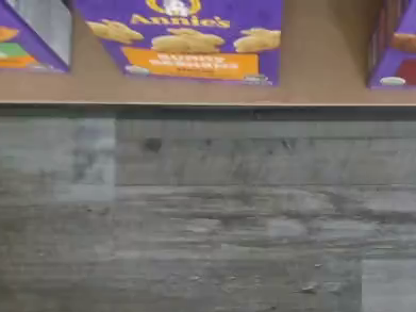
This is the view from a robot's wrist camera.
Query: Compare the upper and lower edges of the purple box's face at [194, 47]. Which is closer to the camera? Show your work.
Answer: Normal (right, down, forward): [-0.05, 0.98, -0.18]
Result: Upper
